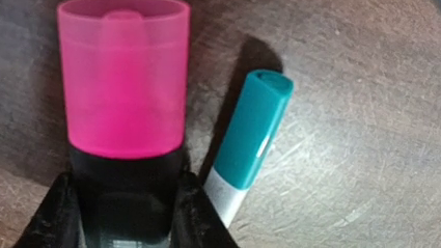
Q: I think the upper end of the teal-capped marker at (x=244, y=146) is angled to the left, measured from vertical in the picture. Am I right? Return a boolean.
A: false
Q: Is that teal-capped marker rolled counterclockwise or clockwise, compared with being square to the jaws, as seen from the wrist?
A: CW
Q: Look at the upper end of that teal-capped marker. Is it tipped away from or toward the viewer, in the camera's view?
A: toward
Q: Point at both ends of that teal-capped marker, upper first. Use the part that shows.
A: (x=274, y=70) and (x=210, y=220)
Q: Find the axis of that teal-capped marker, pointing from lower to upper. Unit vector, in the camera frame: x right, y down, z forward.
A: x=0.29, y=-0.83, z=-0.48
